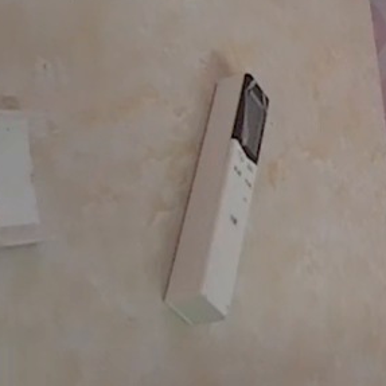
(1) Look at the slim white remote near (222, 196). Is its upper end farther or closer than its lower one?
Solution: Farther.
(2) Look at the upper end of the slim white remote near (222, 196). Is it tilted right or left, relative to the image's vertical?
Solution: Right.
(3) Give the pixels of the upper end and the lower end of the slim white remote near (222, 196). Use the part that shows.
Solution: (247, 74) and (196, 323)
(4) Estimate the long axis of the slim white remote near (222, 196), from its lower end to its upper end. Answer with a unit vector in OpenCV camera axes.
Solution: [0.19, -0.82, 0.54]
